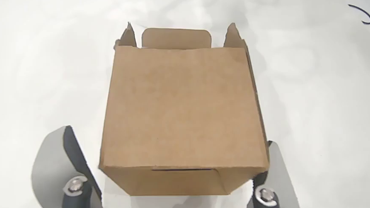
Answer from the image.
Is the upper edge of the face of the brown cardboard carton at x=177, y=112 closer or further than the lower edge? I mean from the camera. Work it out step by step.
Normal (right, down, forward): [0.07, -0.47, -0.88]
Result: Further
